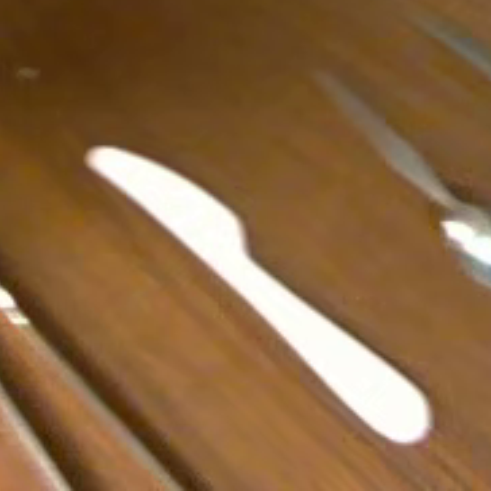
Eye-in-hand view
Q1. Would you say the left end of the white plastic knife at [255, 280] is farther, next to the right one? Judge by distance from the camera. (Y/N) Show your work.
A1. Ends: left [106, 134]; right [421, 441]
Axis, right to left (right, down, forward): x=-0.70, y=-0.65, z=0.29
Result: Y

